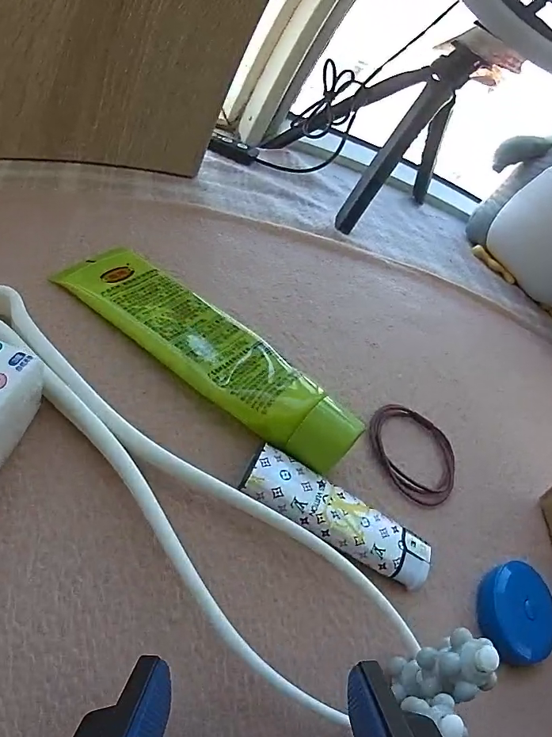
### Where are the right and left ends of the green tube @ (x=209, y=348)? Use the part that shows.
(x=343, y=456) and (x=71, y=249)

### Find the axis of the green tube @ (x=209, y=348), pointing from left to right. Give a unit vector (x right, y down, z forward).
[0.74, 0.59, -0.32]

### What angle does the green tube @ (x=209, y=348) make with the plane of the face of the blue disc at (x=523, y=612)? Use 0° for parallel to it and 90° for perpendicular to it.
7 degrees

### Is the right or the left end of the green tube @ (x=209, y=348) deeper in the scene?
the left end

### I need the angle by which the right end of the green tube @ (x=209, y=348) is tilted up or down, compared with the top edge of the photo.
down by 37 degrees

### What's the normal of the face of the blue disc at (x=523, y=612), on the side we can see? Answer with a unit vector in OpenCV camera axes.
[0.38, -0.64, -0.67]

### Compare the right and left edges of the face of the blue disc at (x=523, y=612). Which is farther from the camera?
the right edge

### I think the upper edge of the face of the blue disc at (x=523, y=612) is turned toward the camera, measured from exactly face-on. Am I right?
no

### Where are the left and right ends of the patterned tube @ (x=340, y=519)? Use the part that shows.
(x=251, y=464) and (x=428, y=575)

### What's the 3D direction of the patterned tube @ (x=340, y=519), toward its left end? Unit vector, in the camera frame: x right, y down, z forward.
[-0.85, -0.53, 0.00]

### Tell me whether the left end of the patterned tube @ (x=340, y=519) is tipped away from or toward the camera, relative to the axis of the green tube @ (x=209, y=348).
toward the camera

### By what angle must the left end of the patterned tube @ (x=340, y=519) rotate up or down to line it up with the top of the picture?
turn it down by 32 degrees

